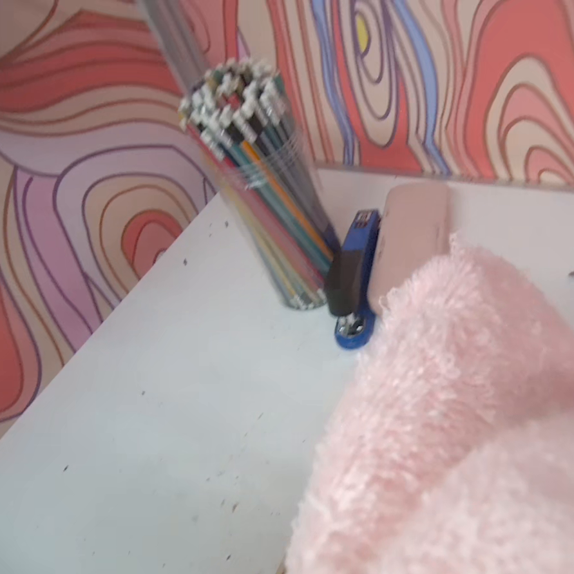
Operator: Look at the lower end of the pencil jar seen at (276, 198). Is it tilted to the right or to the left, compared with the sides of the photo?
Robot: Right
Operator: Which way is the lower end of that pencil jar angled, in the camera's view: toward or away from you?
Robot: Away
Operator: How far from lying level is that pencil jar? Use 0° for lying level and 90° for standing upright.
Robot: 85 deg
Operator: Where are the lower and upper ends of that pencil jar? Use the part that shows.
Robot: (315, 308) and (226, 63)
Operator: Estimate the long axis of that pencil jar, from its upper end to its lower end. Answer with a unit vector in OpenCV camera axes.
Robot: [0.30, 0.72, 0.63]
